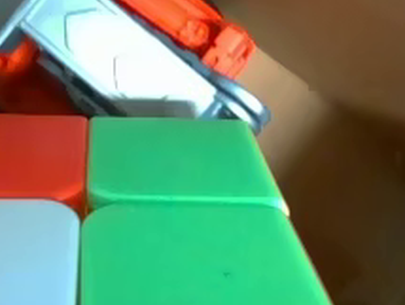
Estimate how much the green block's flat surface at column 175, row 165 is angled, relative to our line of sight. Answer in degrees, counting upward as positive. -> 56
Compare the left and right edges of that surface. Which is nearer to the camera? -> The left edge.
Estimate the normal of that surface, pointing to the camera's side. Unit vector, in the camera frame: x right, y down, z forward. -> (0.11, -0.84, -0.54)
